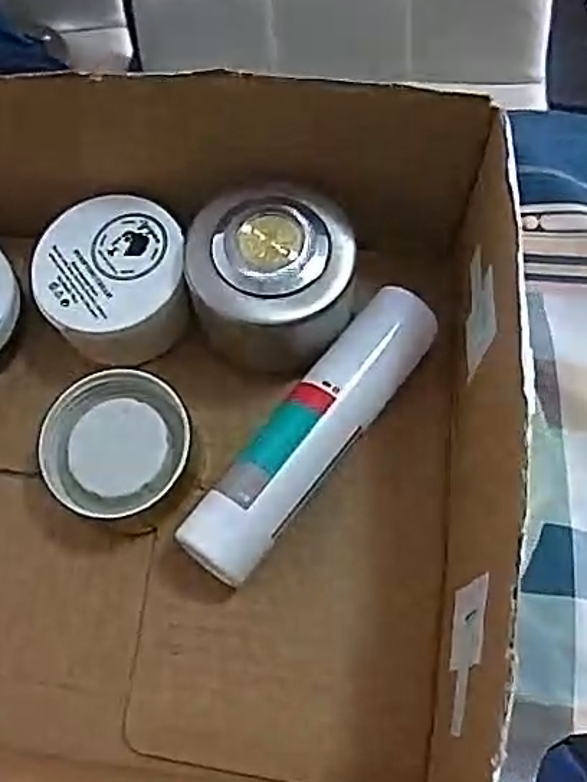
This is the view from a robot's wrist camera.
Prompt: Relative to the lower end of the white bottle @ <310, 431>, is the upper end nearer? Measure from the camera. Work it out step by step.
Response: Ends: upper <417, 296>; lower <200, 564>
Axis, lower to upper (right, down, forward): (0.61, -0.75, 0.26)
Result: No.

